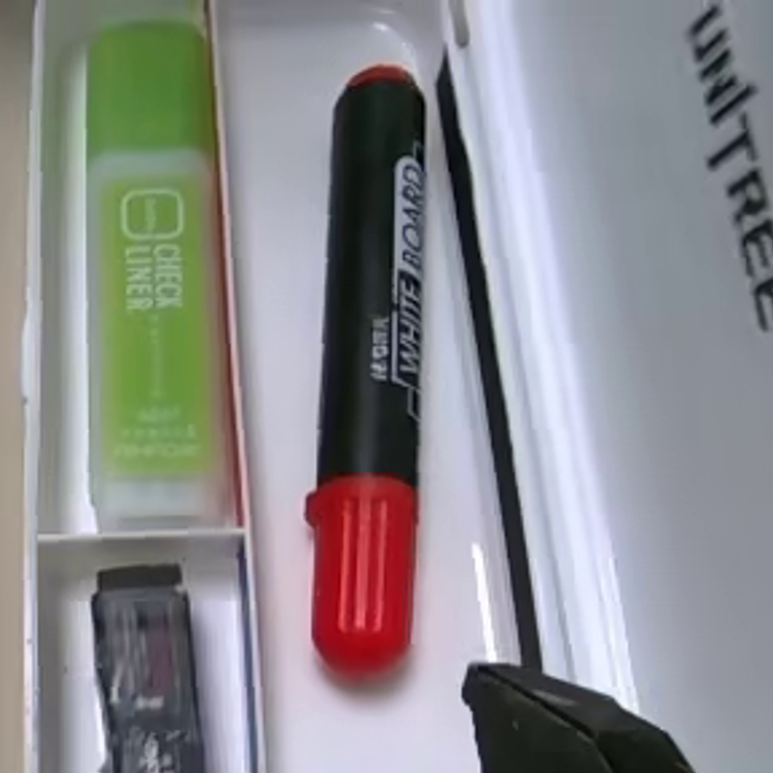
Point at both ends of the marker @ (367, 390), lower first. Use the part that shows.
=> (356, 678) and (379, 67)
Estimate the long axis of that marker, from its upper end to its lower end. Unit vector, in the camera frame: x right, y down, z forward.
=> [0.00, 0.86, -0.51]
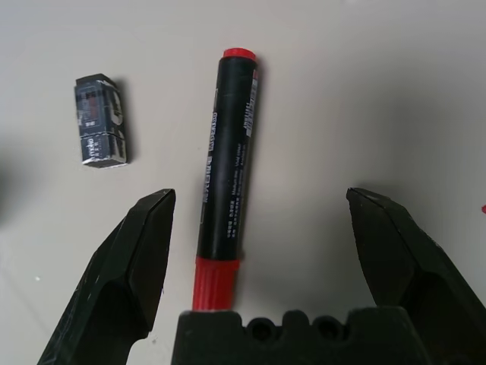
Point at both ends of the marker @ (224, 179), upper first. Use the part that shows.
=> (239, 48) and (209, 311)
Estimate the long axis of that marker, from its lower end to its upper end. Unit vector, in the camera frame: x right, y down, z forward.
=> [0.11, -0.99, 0.04]
